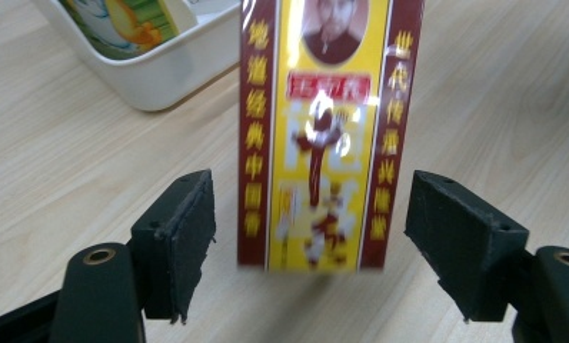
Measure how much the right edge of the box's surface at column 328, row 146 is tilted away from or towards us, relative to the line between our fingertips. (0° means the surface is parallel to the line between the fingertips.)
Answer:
0 degrees.
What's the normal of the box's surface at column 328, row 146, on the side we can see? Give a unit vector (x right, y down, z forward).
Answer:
[0.00, 0.19, -0.98]
